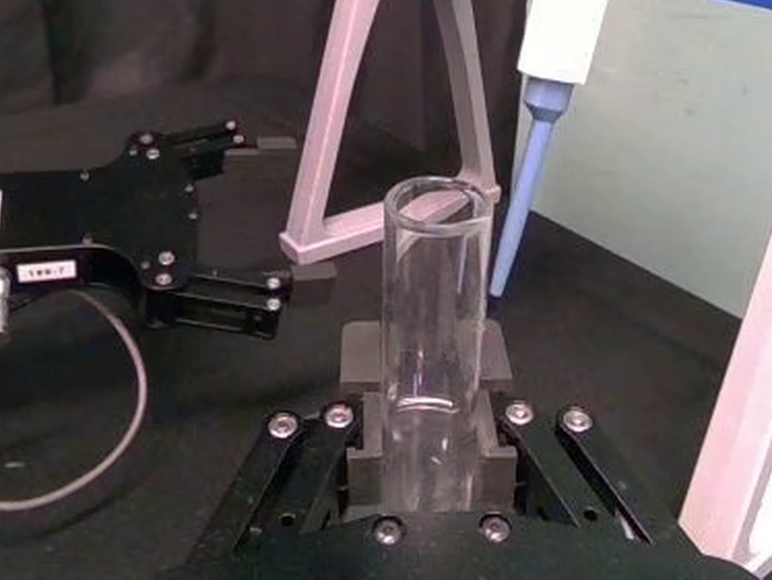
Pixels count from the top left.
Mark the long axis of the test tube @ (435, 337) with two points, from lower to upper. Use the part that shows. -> (422, 514) and (446, 178)
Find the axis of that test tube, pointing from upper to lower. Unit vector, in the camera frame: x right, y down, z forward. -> [-0.05, 0.88, 0.47]
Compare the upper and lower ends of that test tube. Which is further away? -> lower
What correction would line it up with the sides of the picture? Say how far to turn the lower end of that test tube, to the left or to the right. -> turn it 4 degrees right
